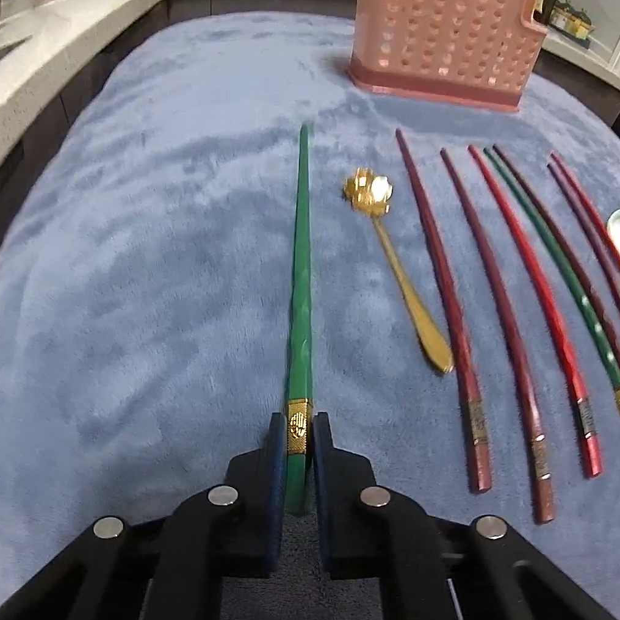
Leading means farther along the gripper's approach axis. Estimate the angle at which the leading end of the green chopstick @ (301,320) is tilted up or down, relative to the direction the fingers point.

Up by 42 degrees.

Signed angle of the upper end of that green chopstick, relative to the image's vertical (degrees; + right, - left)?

1

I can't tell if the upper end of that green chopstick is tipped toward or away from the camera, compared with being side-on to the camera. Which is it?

Away.

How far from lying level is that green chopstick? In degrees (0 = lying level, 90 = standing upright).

4 degrees.

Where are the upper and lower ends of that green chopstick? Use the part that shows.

(303,124) and (297,515)

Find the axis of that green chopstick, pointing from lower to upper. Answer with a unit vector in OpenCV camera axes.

[0.00, -0.82, 0.57]

